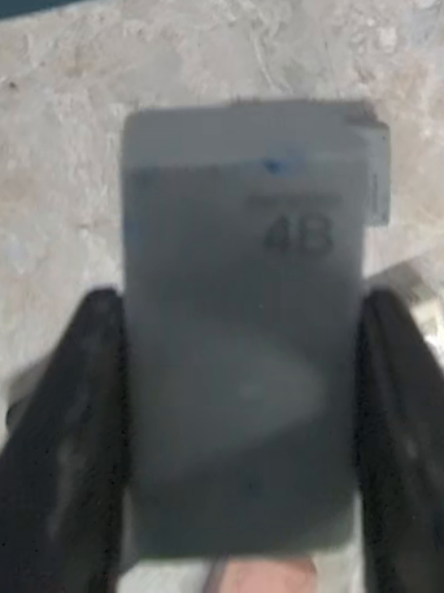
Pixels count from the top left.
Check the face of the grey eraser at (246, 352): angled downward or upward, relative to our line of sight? Downward
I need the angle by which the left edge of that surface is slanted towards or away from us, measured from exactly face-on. 3 degrees towards us
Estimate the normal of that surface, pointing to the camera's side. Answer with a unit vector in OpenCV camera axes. x=0.02, y=0.53, z=-0.85
